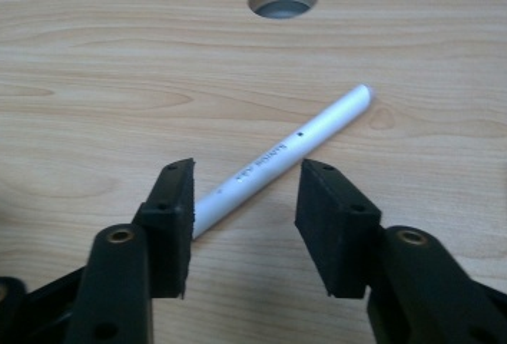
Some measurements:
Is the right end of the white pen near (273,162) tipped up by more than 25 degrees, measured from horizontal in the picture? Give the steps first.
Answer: Ends: right (370,89); left (186,227)
Result: yep
